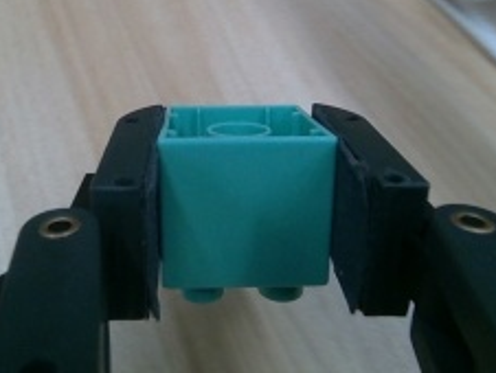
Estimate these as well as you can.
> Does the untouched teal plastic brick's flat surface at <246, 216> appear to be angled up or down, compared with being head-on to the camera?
down
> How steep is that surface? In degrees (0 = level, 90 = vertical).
41°
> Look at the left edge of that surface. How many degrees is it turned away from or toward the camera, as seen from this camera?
5° toward
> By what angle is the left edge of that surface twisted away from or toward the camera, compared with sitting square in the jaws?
1° away
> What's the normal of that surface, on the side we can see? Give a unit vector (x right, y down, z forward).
x=0.09, y=0.25, z=-0.96
